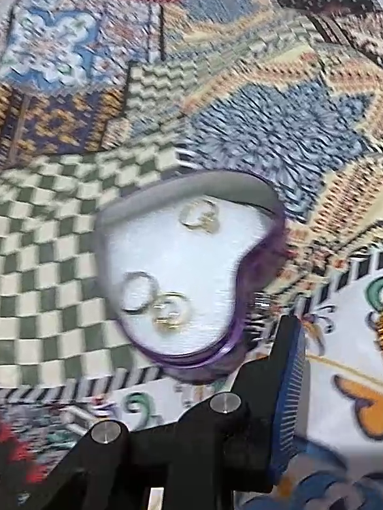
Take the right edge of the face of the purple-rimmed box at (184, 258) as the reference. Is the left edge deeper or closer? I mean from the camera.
Deeper.
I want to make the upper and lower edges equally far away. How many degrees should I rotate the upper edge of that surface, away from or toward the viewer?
Turn it toward the viewer by 34°.
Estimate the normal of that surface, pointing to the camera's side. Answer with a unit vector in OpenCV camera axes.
x=-0.28, y=-0.54, z=-0.79
